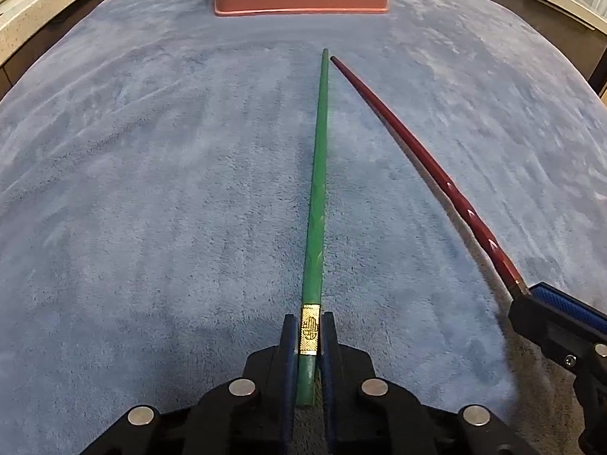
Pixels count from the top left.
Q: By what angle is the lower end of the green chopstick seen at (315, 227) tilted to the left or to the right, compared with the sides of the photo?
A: to the left by 3 degrees
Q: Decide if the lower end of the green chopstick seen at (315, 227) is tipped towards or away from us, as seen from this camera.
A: towards us
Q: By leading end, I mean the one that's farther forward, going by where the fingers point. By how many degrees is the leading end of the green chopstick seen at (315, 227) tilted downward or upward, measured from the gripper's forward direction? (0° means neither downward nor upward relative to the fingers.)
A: upward by 44 degrees
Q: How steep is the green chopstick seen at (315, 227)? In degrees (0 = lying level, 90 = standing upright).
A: 1 degree
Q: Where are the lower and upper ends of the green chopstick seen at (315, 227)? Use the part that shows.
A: (304, 406) and (326, 49)
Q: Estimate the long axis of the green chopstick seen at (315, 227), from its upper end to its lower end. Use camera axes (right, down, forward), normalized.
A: [-0.07, 0.84, -0.53]
